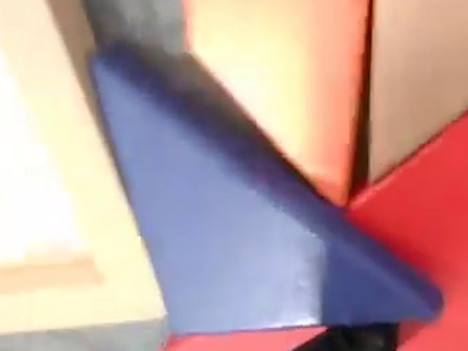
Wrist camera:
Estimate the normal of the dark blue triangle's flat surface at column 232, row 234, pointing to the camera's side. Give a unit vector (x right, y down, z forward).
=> x=-0.35, y=0.46, z=-0.81
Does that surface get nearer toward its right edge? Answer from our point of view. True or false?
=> true
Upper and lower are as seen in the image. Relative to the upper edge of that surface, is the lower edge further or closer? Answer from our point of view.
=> further
